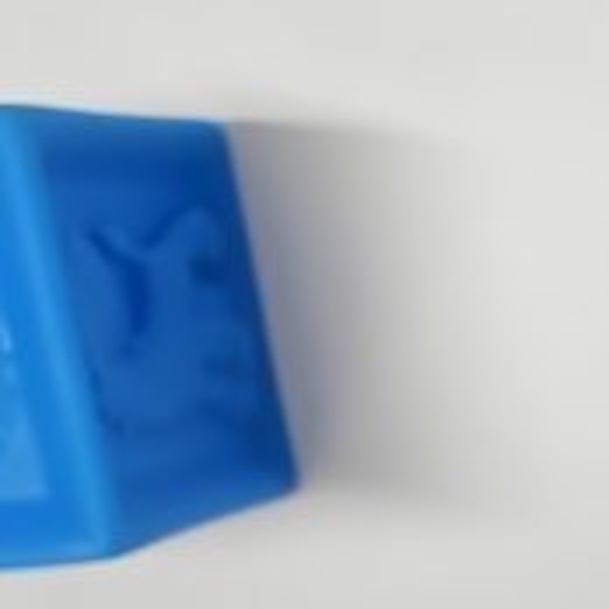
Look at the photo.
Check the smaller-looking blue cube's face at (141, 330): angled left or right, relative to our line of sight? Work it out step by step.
Normal (right, down, forward): [0.91, -0.14, -0.40]
Result: Right.
